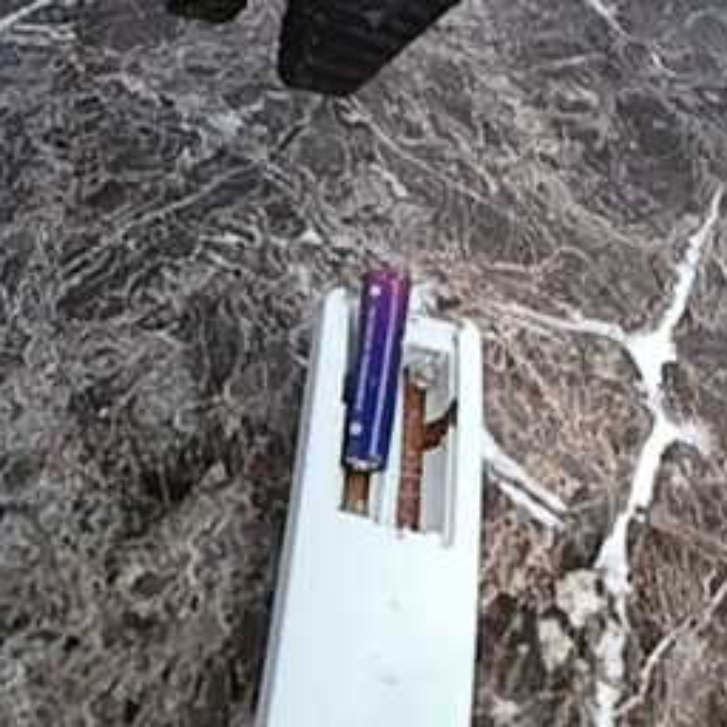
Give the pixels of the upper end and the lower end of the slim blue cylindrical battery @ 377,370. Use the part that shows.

388,270 and 364,469

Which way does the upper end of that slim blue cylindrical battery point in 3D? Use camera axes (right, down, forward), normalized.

(0.12, -0.87, 0.48)

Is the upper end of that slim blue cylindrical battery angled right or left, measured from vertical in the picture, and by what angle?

7 degrees right

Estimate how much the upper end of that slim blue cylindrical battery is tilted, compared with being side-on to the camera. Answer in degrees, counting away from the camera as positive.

29

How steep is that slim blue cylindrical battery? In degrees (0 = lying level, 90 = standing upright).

13 degrees

